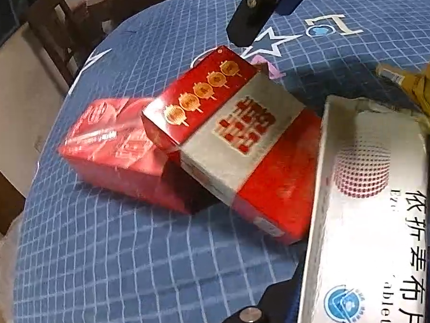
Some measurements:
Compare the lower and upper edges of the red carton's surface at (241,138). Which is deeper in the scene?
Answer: upper
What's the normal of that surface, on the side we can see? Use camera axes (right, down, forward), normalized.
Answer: [0.01, -0.39, -0.92]
